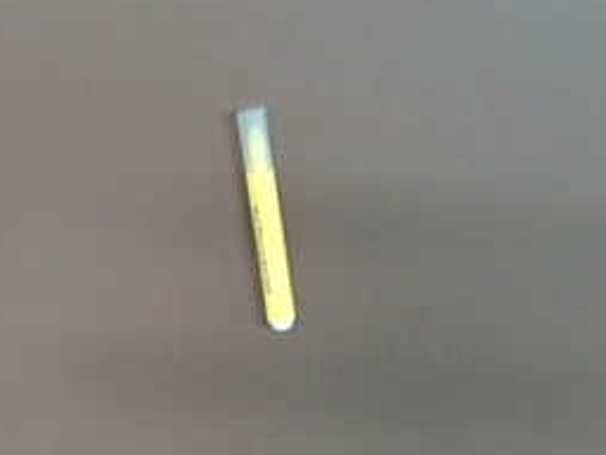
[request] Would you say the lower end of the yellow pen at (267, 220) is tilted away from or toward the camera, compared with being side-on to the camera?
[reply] away
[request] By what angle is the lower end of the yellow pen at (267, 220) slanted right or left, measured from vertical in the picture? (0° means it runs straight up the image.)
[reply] 9 degrees right
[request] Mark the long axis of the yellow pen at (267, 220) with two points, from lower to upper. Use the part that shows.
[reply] (283, 330) and (249, 108)
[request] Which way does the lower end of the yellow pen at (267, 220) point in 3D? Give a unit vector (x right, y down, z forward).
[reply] x=0.14, y=0.95, z=0.29
